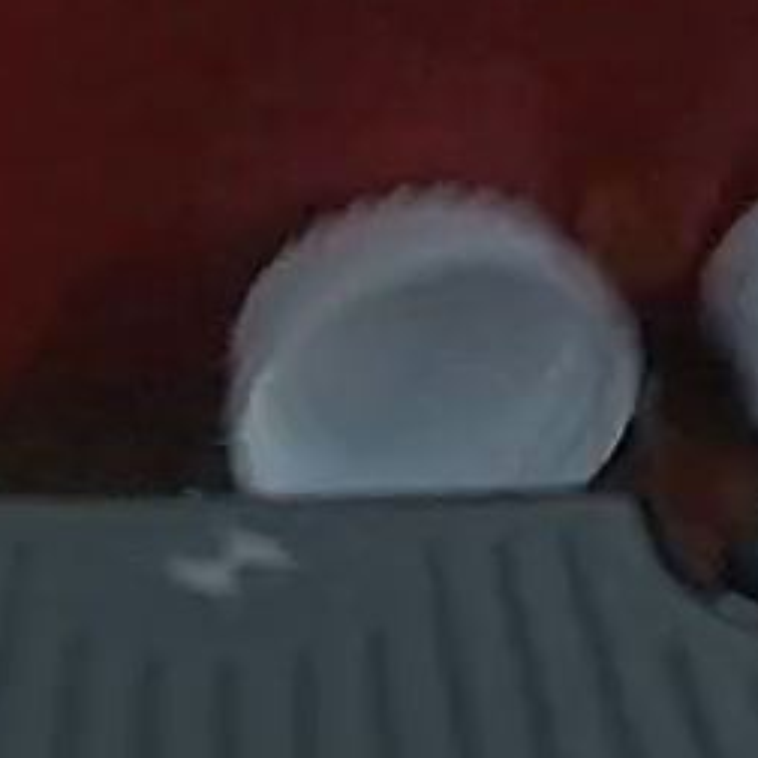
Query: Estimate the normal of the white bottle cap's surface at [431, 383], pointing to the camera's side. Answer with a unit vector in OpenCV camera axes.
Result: x=0.29, y=0.50, z=-0.82
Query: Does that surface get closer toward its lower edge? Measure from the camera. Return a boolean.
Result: False
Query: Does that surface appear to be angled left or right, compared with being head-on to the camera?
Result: Right
